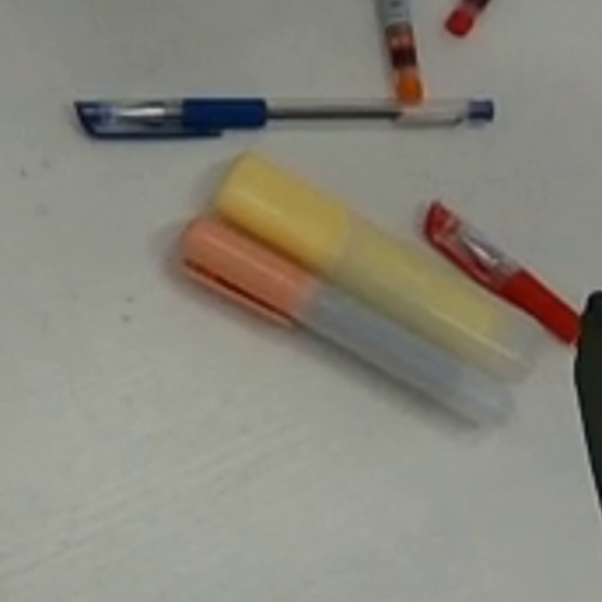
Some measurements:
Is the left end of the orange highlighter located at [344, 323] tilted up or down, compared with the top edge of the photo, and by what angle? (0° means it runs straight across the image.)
Up by 28 degrees
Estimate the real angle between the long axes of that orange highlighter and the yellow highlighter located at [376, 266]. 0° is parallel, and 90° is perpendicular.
3 degrees
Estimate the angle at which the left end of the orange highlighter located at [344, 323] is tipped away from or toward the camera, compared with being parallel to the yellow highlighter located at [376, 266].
Away by 1 degree
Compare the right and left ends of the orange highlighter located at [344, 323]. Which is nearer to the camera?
Left
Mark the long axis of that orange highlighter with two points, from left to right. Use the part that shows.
[183, 236] and [510, 413]
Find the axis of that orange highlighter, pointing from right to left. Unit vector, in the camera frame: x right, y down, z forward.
x=-0.87, y=-0.47, z=-0.12
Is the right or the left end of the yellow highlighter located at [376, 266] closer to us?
Left
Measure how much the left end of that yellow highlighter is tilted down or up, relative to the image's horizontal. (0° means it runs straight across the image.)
Up by 31 degrees
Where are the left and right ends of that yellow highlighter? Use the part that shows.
[226, 175] and [532, 360]
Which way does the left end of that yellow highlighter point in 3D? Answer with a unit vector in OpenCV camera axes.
x=-0.85, y=-0.51, z=-0.14
